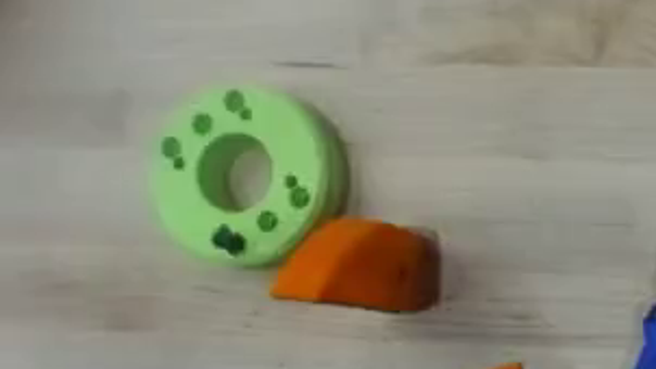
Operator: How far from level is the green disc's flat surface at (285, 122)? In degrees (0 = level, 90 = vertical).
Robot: 0 degrees.
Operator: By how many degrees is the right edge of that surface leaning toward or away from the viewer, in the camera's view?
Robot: Toward the viewer by 32 degrees.
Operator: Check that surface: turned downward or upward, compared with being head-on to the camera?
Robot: Upward.
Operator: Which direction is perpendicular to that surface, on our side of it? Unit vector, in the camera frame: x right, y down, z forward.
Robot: x=-0.49, y=-0.19, z=-0.85
